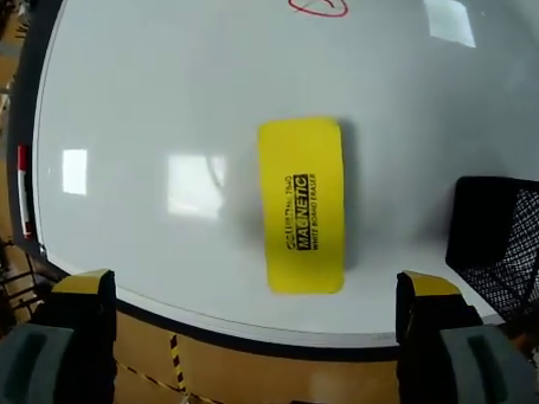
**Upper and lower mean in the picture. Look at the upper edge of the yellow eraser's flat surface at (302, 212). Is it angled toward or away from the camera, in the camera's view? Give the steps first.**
Normal (right, down, forward): x=-0.20, y=0.16, z=-0.97
Result: Toward.

